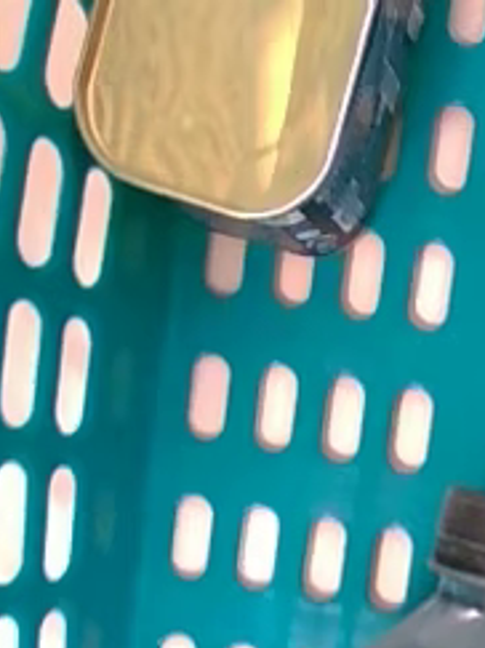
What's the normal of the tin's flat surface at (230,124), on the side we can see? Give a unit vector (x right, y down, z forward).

(-0.30, -0.16, -0.94)

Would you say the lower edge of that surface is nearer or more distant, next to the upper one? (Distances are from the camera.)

Nearer

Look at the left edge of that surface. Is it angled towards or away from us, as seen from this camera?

Away

